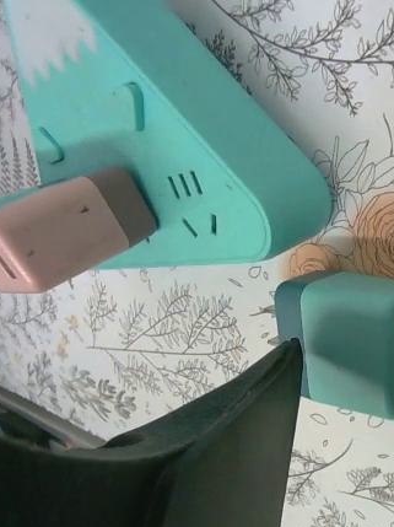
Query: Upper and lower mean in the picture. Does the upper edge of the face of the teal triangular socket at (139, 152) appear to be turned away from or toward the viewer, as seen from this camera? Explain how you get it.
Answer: Normal (right, down, forward): x=-0.75, y=0.40, z=-0.52
Result: toward
